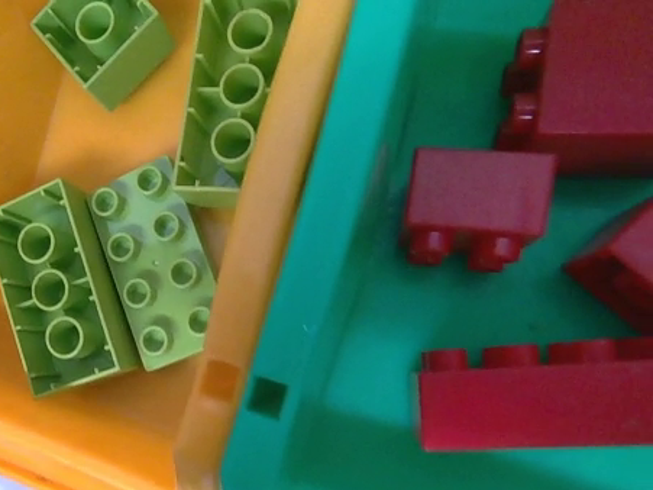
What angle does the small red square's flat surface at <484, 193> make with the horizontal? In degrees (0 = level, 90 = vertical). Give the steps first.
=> Normal (right, down, forward): [-0.10, -0.16, -0.98]
Up: [-0.09, -0.17, -0.98]
Result: 1 deg
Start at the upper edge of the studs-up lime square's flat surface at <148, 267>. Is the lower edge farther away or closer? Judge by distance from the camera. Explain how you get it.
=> Normal (right, down, forward): [-0.02, -0.22, -0.97]
Result: Closer
